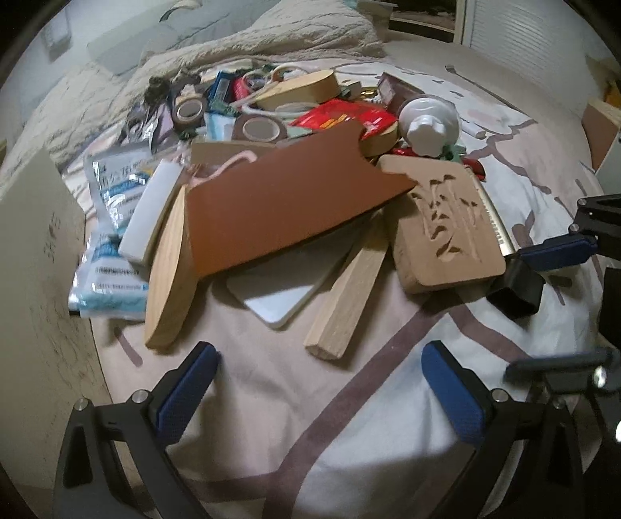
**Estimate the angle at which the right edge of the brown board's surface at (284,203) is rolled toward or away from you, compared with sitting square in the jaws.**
7 deg toward

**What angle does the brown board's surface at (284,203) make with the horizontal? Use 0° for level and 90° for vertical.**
19 deg

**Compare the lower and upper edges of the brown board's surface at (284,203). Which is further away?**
upper

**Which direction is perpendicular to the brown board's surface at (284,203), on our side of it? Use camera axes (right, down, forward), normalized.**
(-0.14, -0.23, -0.96)

